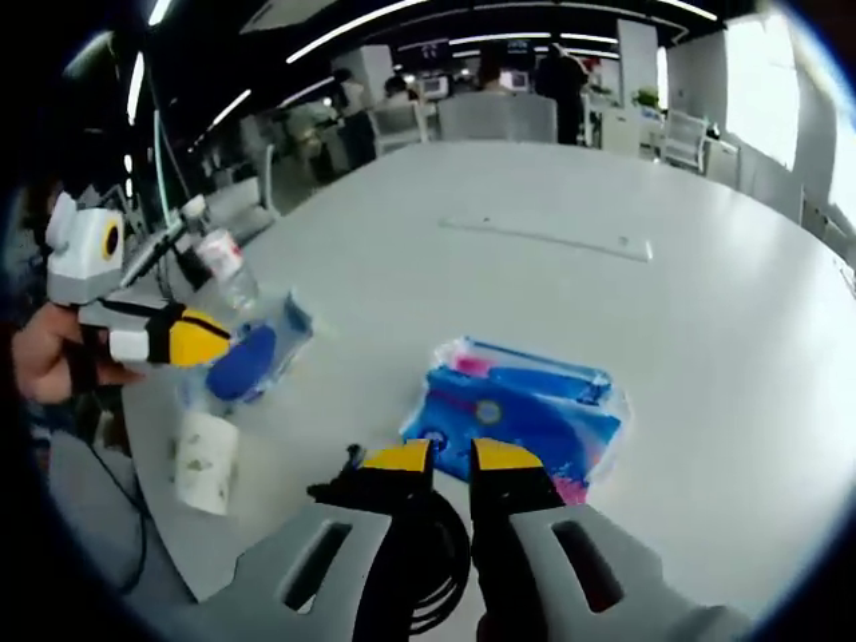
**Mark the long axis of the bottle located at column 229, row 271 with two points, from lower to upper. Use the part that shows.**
column 252, row 309 and column 209, row 233

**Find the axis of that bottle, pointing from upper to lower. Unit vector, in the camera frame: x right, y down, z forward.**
(0.12, 0.68, 0.72)

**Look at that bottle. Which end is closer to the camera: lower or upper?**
upper

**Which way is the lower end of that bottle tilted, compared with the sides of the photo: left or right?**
right

